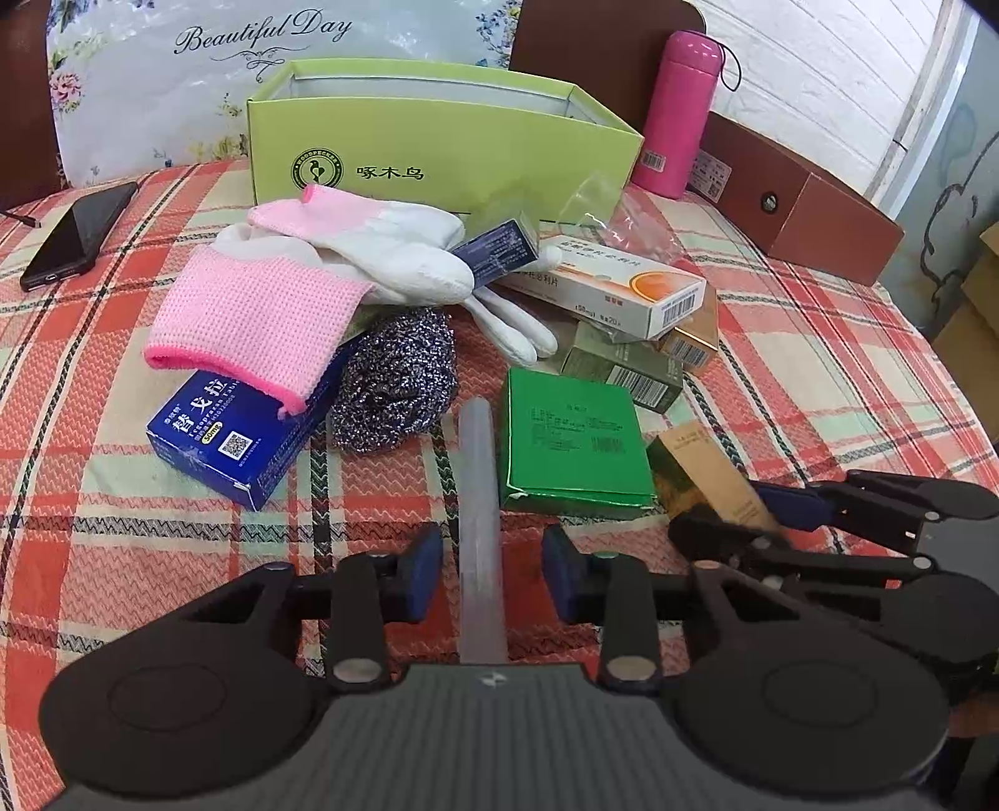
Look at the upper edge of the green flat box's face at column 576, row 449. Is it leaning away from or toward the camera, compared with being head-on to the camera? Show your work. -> Normal (right, down, forward): [0.25, -0.60, -0.76]
Result: away from the camera
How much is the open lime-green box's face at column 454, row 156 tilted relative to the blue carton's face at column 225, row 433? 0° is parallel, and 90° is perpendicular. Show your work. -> Normal (right, down, forward): [0.18, 0.80, -0.56]
Other normal: [0.23, -0.66, -0.72]
Result: 85 degrees
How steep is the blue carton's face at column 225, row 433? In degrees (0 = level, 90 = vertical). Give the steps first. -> Normal (right, down, forward): [0.23, -0.66, -0.72]
Up: [0.21, -0.63, -0.75]
Result: 3 degrees
